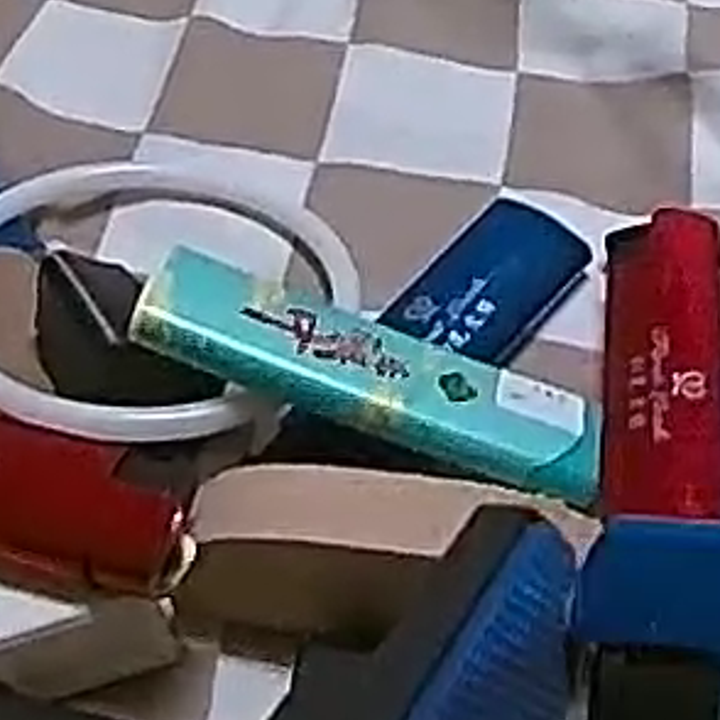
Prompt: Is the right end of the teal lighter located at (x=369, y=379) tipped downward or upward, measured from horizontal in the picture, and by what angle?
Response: 22 degrees down

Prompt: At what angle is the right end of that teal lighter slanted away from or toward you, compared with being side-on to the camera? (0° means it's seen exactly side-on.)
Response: 1 degree away

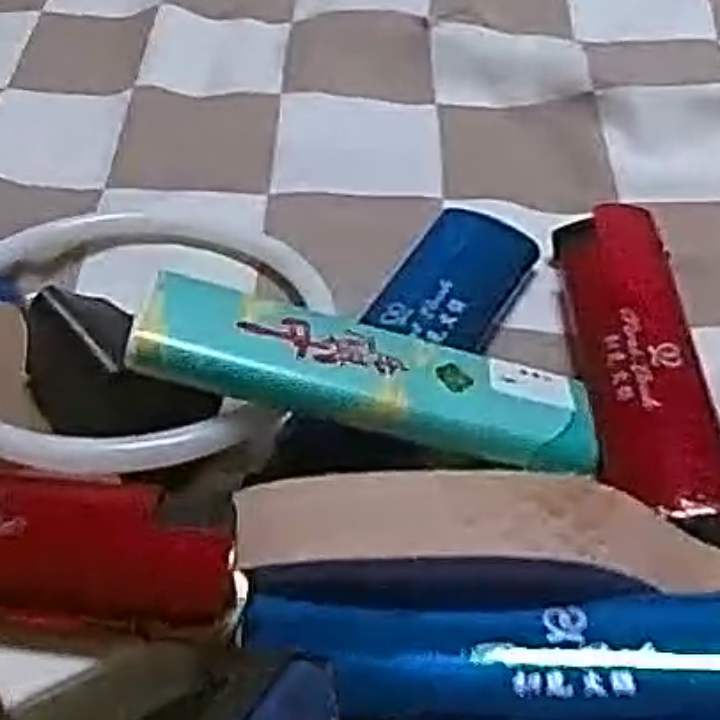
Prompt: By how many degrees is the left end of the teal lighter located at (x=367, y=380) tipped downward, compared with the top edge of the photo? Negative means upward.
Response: -15

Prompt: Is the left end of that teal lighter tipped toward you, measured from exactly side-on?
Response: yes

